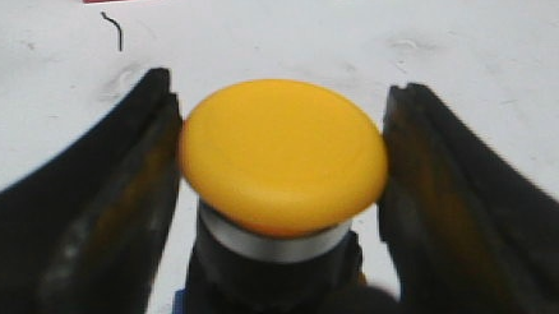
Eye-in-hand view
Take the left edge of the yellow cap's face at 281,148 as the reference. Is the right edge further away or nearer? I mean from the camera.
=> further away
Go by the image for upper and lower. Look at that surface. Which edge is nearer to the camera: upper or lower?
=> lower
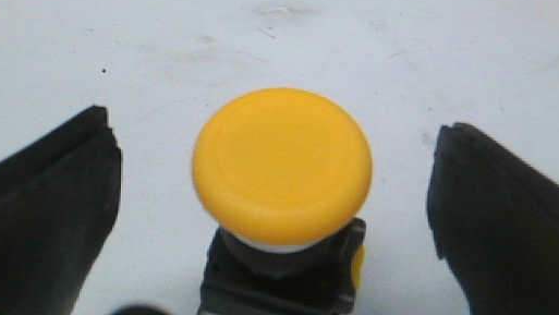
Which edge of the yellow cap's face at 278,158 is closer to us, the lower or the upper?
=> lower
